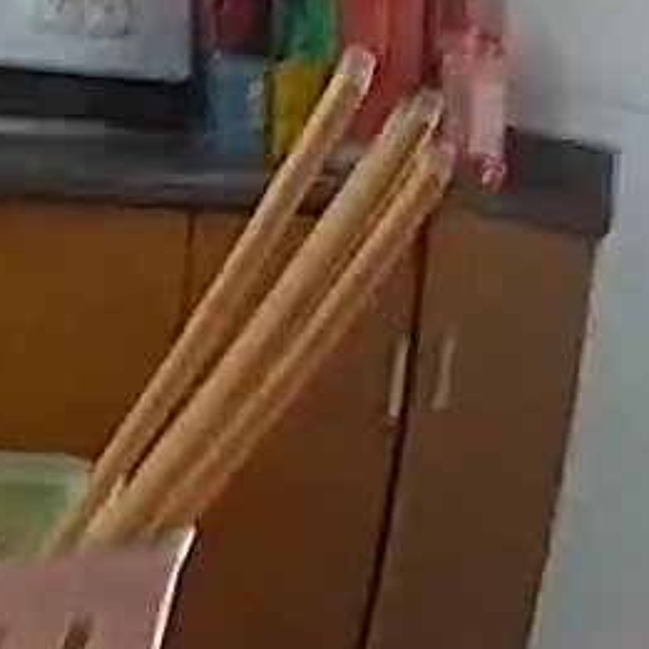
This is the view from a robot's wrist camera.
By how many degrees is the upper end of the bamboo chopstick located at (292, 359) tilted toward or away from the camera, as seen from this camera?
Toward by 10°
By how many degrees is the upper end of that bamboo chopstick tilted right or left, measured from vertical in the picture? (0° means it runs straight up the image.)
Right by 38°
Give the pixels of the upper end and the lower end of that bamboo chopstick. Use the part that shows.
(446, 154) and (127, 557)
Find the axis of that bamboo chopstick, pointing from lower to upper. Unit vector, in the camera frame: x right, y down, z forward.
[0.64, -0.75, -0.13]
